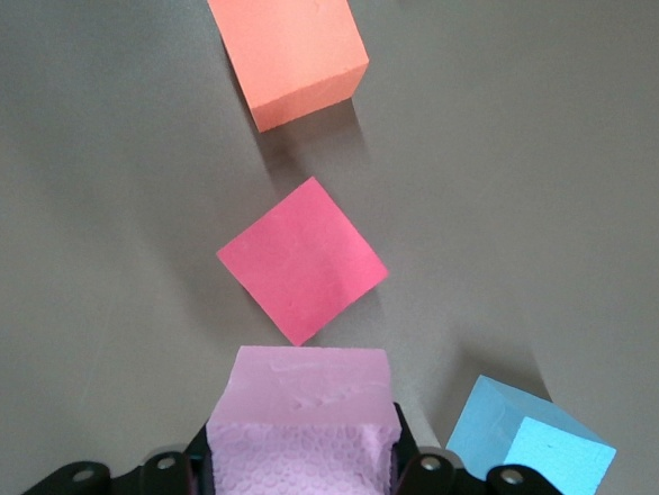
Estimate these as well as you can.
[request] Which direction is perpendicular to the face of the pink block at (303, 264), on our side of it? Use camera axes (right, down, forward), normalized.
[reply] x=0.09, y=0.07, z=-0.99
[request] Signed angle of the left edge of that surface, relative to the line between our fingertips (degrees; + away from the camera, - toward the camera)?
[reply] -6
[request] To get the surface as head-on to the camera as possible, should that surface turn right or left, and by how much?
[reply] Turn it left by 2 degrees
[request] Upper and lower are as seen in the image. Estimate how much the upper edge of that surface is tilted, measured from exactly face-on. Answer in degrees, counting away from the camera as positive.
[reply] -6
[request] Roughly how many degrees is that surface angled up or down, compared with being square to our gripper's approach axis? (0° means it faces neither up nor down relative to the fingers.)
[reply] Down by 3 degrees
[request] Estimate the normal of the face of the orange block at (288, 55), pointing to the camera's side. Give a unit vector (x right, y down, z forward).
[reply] x=0.09, y=0.09, z=-0.99
